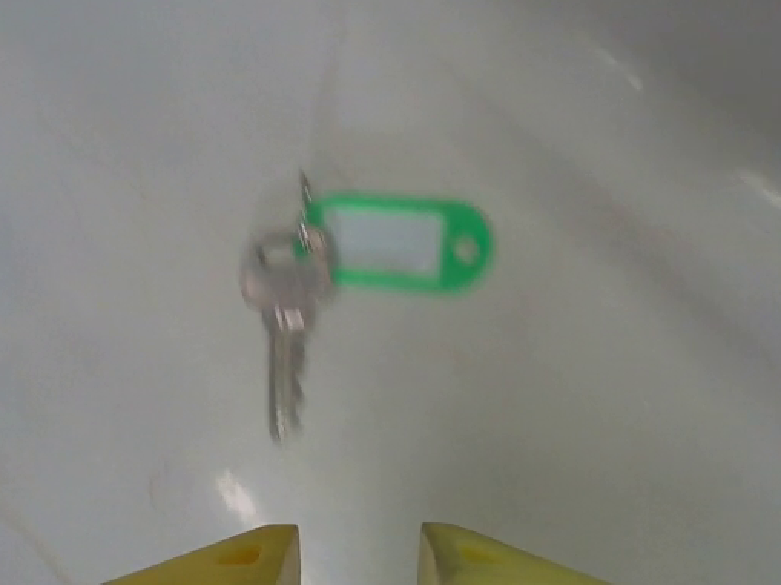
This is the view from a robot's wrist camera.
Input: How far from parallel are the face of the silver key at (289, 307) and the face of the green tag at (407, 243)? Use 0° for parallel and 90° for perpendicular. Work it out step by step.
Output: Normal (right, down, forward): [-0.17, -0.20, -0.97]
Other normal: [-0.16, -0.18, -0.97]
Result: 1 degree.
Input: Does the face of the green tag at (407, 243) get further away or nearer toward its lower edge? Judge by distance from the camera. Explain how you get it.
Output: Normal (right, down, forward): [-0.16, -0.18, -0.97]
Result: Nearer.
